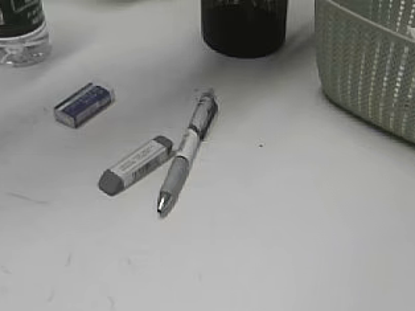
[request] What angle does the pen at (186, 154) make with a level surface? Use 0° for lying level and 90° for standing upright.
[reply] 1 deg.
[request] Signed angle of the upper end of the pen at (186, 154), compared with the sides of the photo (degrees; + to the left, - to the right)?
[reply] -24
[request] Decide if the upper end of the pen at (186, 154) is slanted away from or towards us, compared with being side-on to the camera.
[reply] Away.
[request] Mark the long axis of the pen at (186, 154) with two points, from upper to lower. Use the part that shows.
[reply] (214, 91) and (158, 216)
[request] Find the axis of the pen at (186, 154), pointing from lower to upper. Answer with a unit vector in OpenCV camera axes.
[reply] (0.28, -0.64, 0.72)
